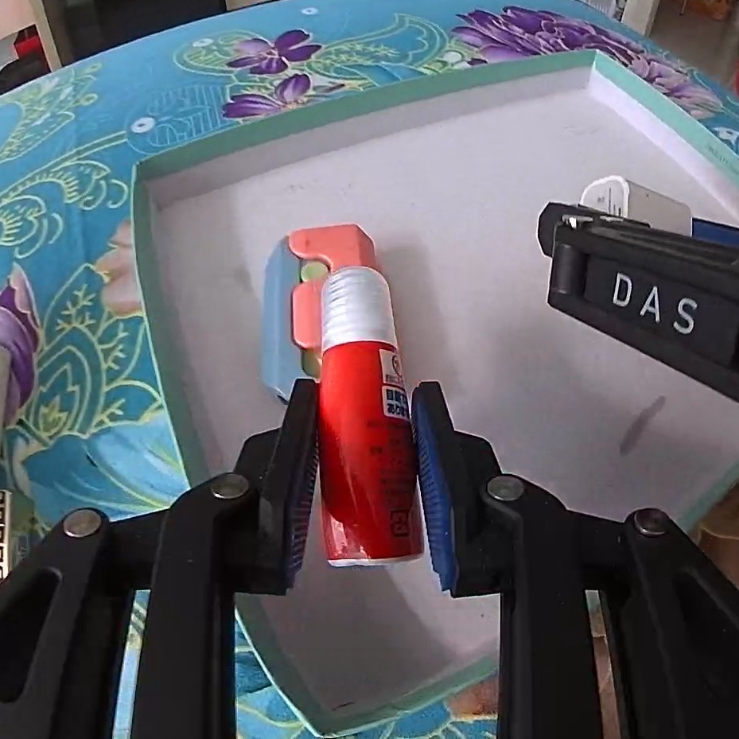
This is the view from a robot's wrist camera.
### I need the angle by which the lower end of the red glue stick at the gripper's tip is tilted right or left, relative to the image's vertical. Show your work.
Ends: lower [377, 565]; upper [349, 266]
Result: Right by 5°

